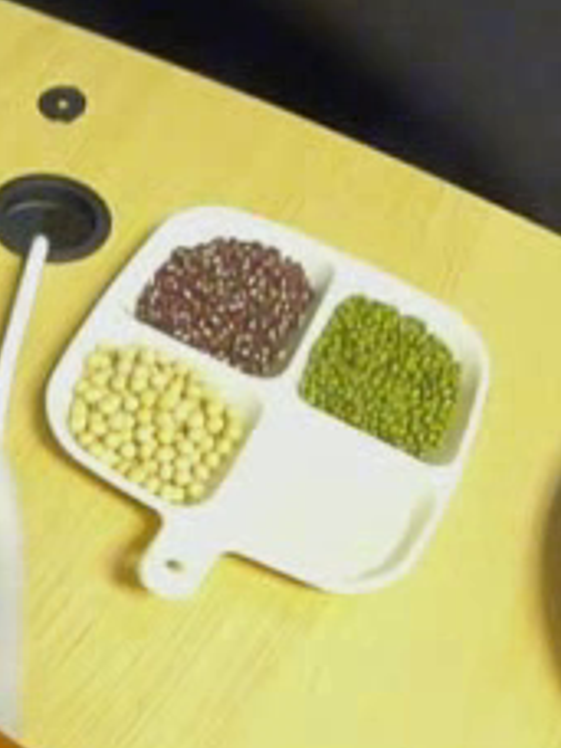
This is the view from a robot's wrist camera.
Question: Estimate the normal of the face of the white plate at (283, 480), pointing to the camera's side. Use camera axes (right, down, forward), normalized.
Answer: (0.31, -0.56, -0.77)

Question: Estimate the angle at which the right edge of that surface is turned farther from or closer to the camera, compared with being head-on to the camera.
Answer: 22 degrees farther

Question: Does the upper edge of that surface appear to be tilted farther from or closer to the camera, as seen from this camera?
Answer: farther

